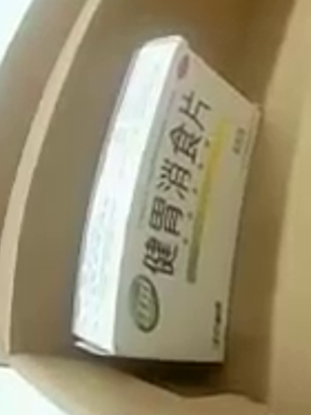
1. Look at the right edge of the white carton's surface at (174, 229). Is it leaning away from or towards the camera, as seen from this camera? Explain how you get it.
Normal (right, down, forward): [0.65, 0.05, -0.76]
Result: away
